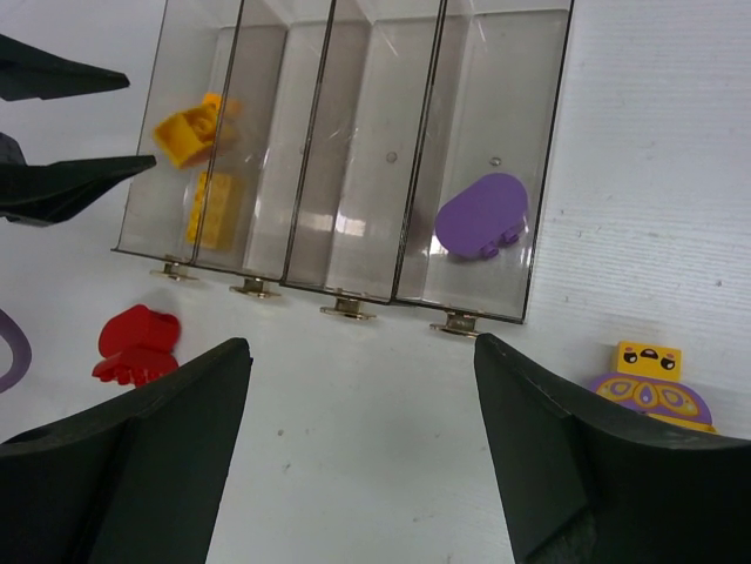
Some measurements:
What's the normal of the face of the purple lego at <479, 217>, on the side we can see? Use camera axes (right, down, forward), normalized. [-0.34, -0.08, -0.94]
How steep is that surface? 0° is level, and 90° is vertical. 0 degrees
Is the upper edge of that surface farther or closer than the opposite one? farther
